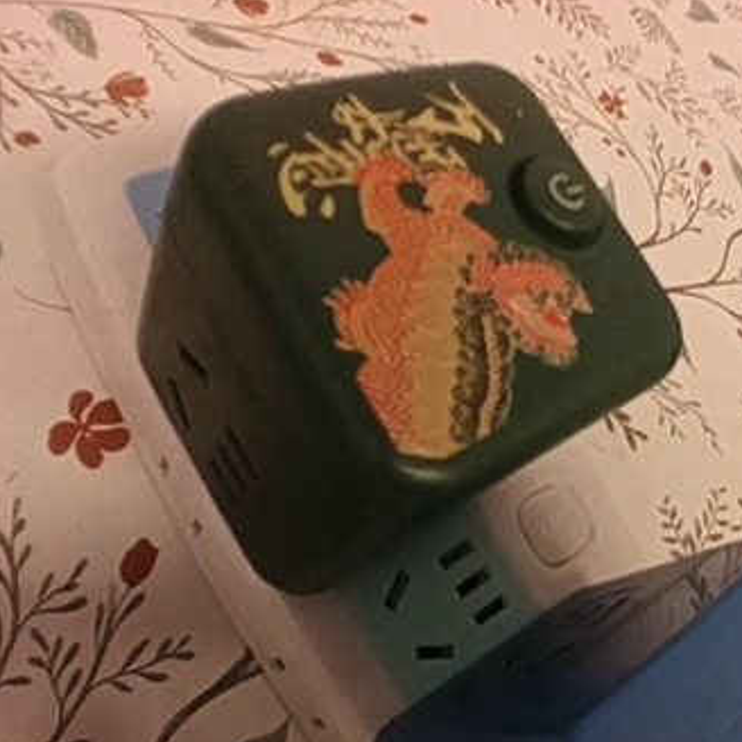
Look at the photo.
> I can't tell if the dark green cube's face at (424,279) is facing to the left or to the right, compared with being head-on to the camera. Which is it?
right
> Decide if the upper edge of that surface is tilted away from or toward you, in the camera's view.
away
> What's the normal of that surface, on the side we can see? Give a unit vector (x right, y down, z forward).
x=0.34, y=-0.41, z=-0.84
